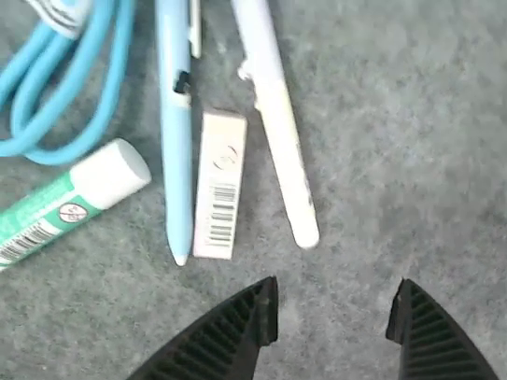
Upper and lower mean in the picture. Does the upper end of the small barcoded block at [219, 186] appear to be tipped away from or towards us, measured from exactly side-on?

towards

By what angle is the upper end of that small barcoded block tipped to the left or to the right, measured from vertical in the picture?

right by 7°

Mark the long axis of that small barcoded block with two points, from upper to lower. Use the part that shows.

[227, 112] and [211, 258]

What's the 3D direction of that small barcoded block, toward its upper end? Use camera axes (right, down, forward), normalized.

[0.14, -0.95, -0.27]

